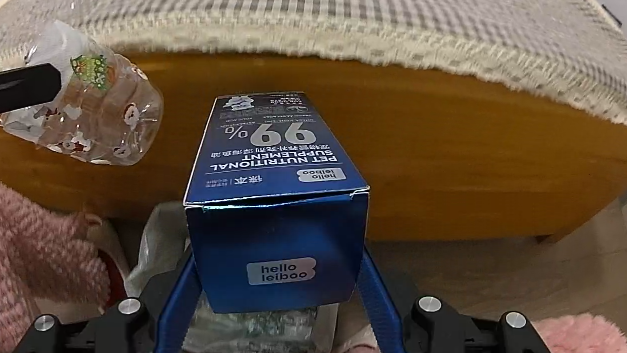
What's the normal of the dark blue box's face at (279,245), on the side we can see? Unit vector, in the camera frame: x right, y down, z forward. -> x=0.21, y=0.44, z=-0.88
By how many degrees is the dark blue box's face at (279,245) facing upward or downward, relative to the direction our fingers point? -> 9° down
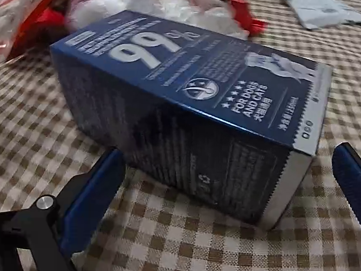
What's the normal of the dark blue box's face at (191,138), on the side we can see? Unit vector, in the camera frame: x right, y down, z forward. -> x=-0.53, y=0.62, z=-0.58
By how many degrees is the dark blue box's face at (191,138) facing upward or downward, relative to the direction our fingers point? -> 15° down
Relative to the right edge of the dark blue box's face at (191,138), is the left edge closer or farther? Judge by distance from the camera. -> Farther
